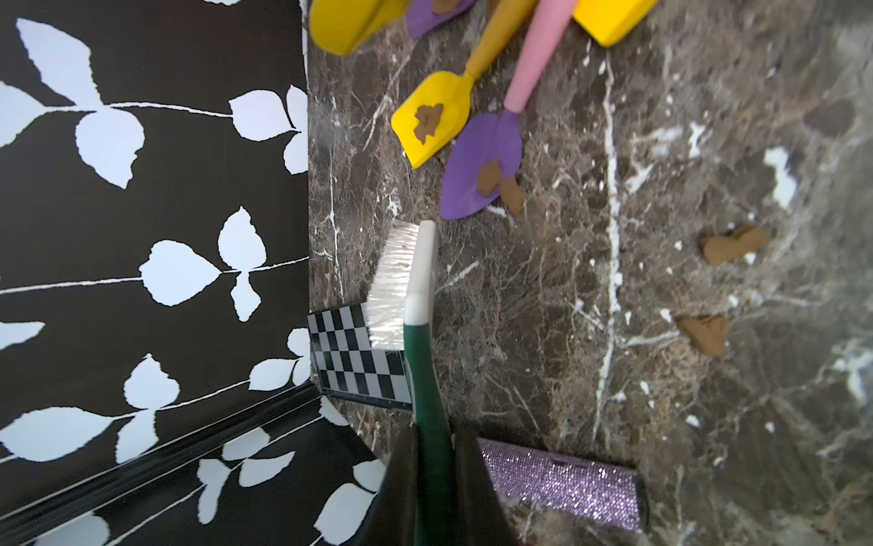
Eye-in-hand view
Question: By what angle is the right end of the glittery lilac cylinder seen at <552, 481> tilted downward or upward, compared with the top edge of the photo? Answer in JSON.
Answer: {"direction": "down", "degrees": 16}

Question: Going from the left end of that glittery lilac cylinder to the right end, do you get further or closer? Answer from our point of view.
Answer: Closer.

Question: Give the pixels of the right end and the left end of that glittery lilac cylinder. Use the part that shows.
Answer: <645, 506> and <476, 459>

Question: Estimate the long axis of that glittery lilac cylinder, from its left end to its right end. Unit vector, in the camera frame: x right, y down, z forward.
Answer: x=0.70, y=-0.19, z=-0.69

